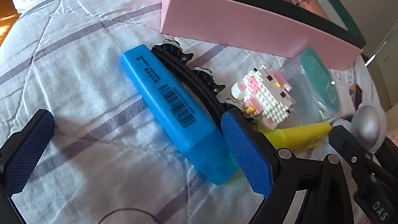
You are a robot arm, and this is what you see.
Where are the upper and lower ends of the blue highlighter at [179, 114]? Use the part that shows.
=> [130, 48] and [228, 180]
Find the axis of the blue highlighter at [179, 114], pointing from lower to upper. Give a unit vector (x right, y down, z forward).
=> [-0.61, -0.79, 0.07]
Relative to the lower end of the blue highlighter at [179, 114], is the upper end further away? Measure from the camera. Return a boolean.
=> true
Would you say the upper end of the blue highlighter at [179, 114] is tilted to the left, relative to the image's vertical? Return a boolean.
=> true
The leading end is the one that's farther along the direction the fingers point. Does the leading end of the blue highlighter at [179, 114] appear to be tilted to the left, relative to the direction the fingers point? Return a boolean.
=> true
